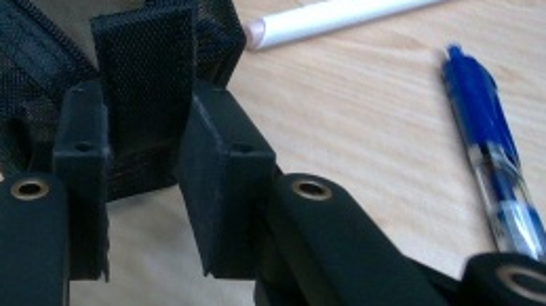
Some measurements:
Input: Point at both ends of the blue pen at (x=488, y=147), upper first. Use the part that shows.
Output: (x=456, y=45) and (x=526, y=260)
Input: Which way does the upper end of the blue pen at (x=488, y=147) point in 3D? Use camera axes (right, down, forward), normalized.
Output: [0.04, -0.83, 0.56]
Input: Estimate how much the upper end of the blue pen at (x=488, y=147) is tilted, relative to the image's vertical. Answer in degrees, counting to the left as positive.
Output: 18
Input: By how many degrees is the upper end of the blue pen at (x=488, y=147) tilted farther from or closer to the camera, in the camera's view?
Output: 35 degrees farther
